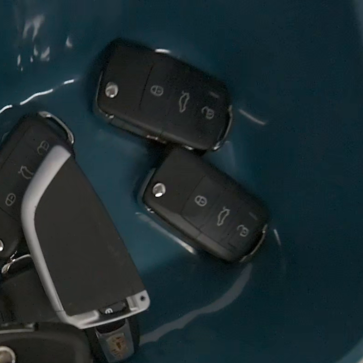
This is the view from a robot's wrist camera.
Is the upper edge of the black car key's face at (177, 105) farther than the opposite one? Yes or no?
yes

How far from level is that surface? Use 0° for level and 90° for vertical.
4°

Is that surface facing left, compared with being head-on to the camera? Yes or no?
no

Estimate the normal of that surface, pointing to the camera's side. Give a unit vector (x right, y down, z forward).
[0.55, -0.10, -0.83]

